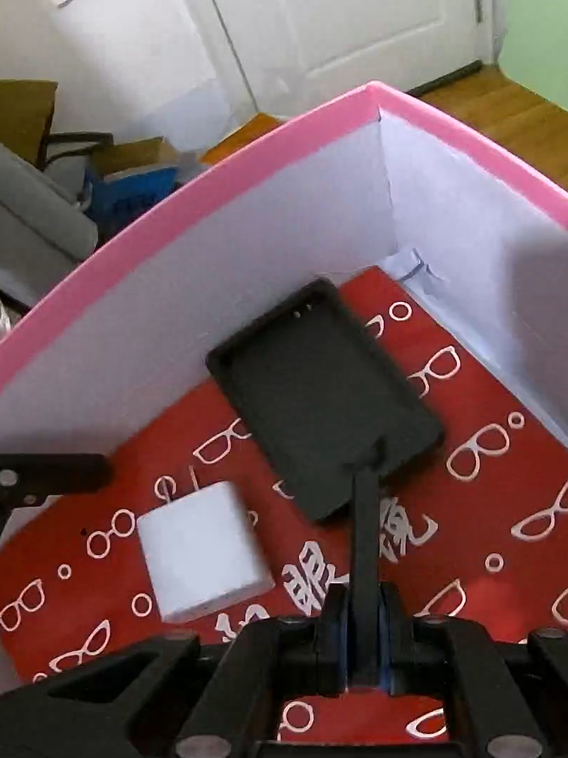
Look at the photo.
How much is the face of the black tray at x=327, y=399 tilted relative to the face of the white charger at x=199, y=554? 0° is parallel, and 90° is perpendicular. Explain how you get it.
Normal (right, down, forward): (-0.29, -0.42, -0.86)
Other normal: (-0.25, -0.43, -0.86)
Result: 2 degrees.
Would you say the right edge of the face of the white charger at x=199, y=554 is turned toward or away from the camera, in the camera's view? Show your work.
Normal (right, down, forward): (-0.25, -0.43, -0.86)
Result: Toward.
